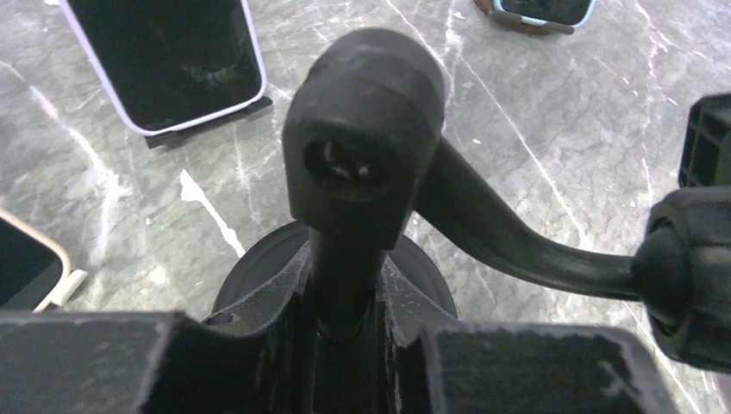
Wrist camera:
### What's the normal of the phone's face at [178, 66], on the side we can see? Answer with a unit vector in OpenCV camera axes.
[0.56, 0.46, -0.69]

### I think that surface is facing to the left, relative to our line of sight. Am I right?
No

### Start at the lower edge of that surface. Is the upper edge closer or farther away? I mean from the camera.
Closer

